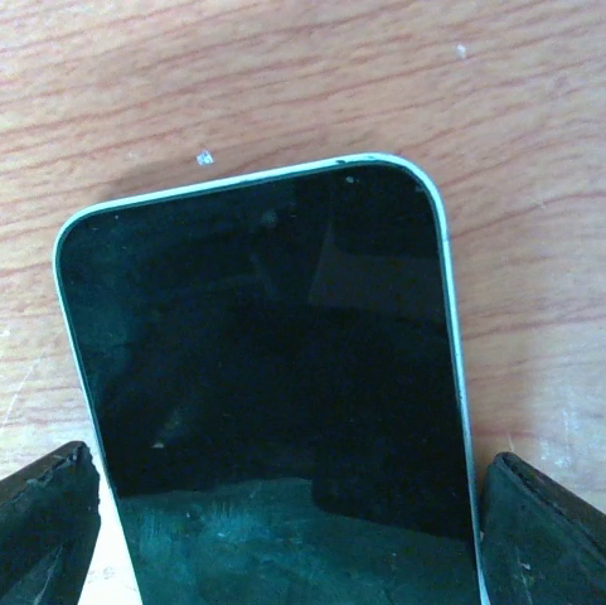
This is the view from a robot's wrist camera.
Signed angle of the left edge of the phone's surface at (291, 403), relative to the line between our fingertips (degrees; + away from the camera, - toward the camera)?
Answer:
6
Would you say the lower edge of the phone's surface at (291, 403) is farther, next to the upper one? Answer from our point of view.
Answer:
Yep
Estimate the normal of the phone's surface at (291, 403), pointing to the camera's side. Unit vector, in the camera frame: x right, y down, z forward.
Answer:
x=-0.09, y=0.21, z=-0.97
